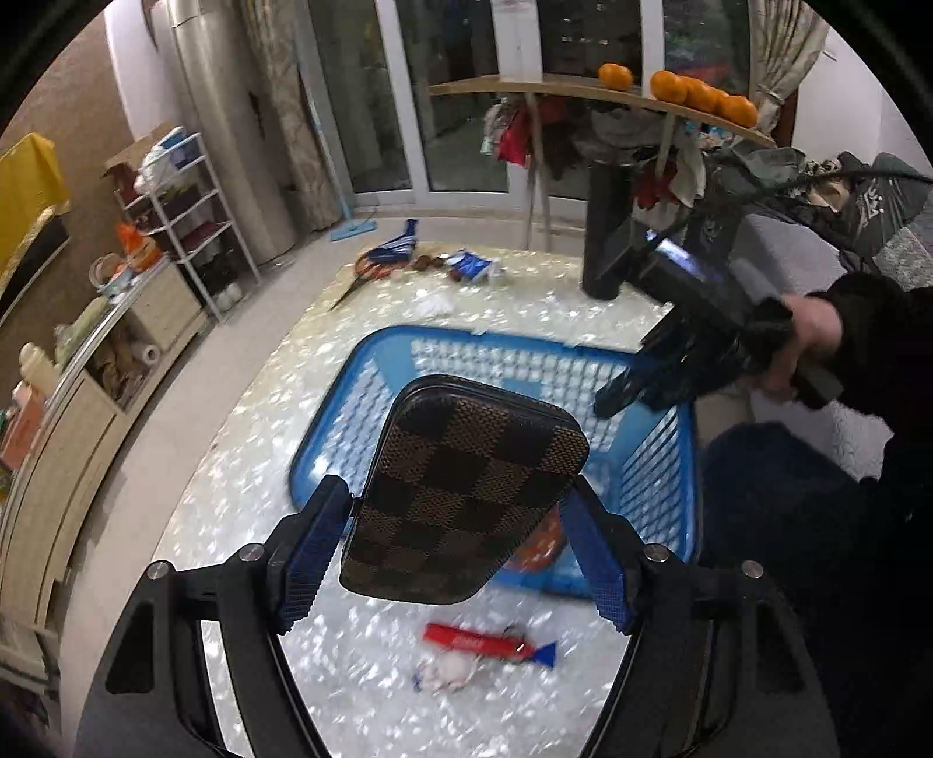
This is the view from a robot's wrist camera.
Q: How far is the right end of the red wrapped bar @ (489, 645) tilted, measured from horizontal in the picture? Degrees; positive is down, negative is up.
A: 11
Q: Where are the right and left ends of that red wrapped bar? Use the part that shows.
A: (556, 655) and (424, 630)
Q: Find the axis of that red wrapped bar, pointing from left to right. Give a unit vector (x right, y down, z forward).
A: x=0.95, y=0.30, z=-0.02
